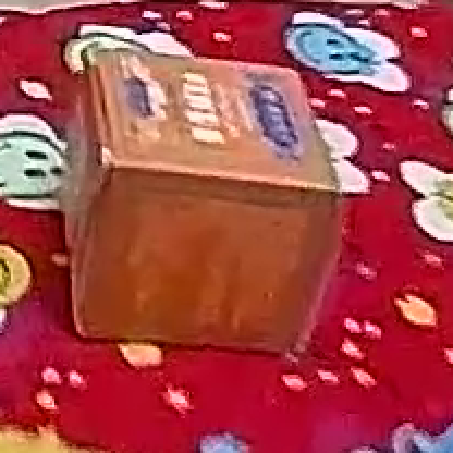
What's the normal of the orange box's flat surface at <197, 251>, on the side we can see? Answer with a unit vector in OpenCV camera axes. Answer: x=0.15, y=0.59, z=-0.80
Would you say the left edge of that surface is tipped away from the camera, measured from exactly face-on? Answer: No
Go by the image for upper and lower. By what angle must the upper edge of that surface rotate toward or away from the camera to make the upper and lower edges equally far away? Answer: Turn it away from the camera by 37 deg
